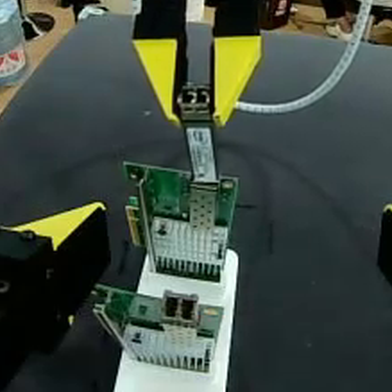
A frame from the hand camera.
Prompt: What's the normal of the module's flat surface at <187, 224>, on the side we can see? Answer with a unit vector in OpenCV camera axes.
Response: [-0.19, 0.76, -0.62]

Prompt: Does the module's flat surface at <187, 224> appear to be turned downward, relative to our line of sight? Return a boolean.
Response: true

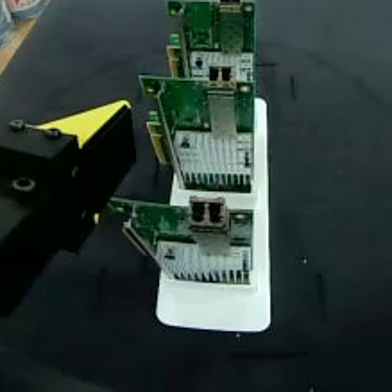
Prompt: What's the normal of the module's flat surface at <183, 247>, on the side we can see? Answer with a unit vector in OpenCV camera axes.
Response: [-0.08, 0.86, -0.51]

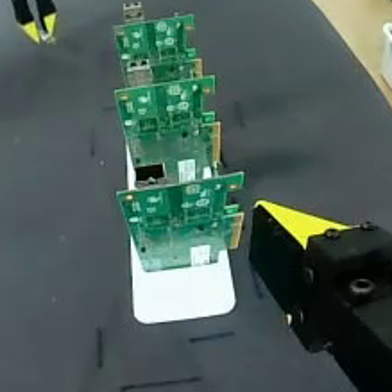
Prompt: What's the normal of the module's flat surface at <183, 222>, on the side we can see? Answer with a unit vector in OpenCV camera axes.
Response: [0.16, 0.84, -0.52]

